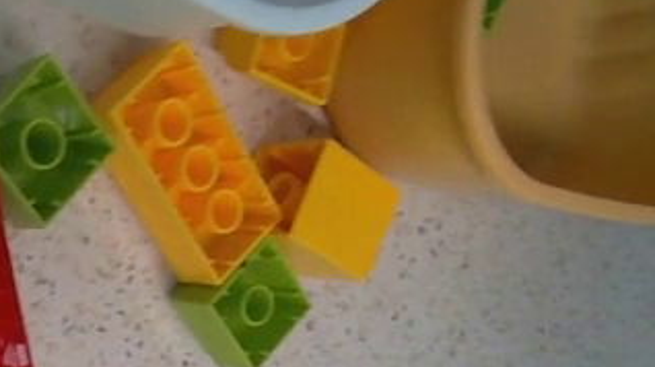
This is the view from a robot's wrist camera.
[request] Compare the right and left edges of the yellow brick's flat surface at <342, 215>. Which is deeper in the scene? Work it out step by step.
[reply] Normal (right, down, forward): [0.72, 0.01, -0.69]
Result: Right
